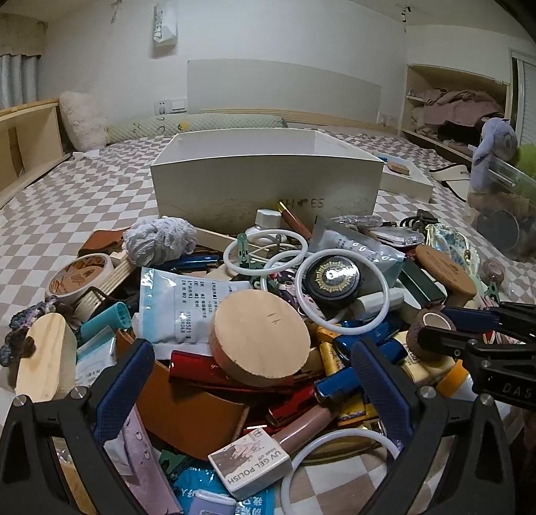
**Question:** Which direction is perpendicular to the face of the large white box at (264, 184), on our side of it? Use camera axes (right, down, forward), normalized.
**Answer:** [0.22, 0.56, -0.80]

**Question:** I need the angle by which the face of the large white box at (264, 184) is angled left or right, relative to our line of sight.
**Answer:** 13 degrees right.

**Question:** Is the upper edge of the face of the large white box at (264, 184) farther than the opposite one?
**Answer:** No.

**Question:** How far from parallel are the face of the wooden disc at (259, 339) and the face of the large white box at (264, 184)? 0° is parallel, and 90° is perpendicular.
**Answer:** 83 degrees.

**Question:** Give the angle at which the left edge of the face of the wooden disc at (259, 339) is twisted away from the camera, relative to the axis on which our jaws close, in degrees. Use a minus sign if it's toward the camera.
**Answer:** -19

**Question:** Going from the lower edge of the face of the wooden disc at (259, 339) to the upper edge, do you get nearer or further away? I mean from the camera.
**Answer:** Further away.

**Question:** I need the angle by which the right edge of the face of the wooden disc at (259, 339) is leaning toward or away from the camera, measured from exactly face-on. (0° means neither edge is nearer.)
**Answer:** 24 degrees away.

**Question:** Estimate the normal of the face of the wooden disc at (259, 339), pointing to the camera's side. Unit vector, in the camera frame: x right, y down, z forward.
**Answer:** [0.38, -0.73, -0.57]

